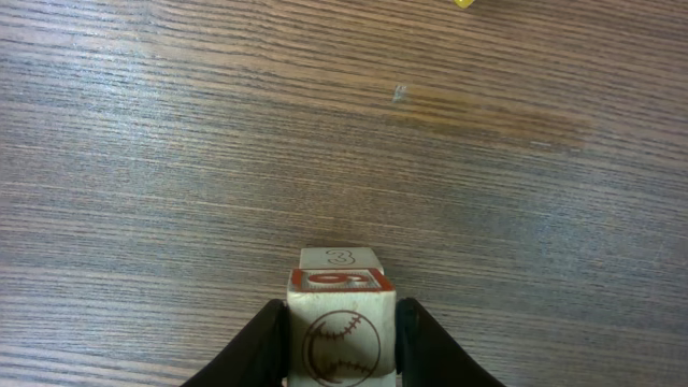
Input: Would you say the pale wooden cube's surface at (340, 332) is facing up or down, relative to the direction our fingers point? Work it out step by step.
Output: Normal (right, down, forward): (0.06, 0.02, -1.00)
Fingers: (0.01, -0.44, 0.90)
Result: up
